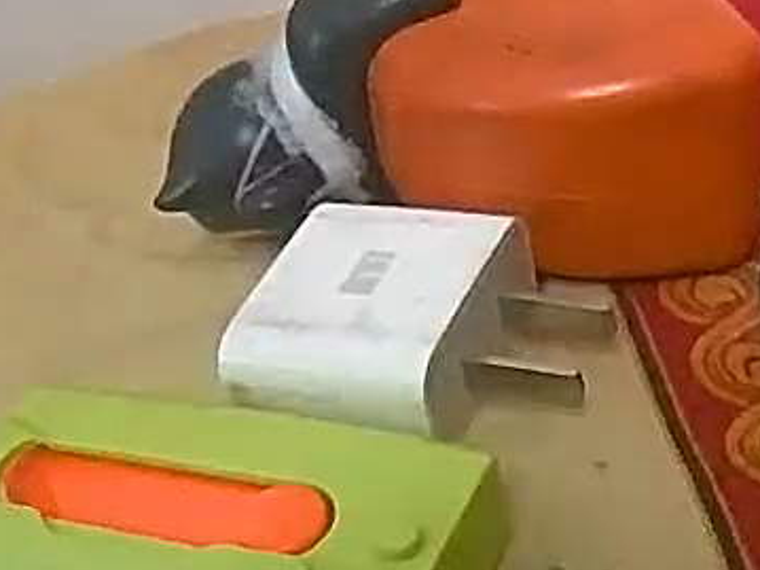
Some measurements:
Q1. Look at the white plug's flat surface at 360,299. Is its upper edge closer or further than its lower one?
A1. further

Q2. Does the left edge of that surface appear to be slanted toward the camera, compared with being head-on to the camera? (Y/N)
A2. N

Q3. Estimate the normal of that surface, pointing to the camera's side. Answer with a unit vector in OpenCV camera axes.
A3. (-0.22, -0.73, -0.64)

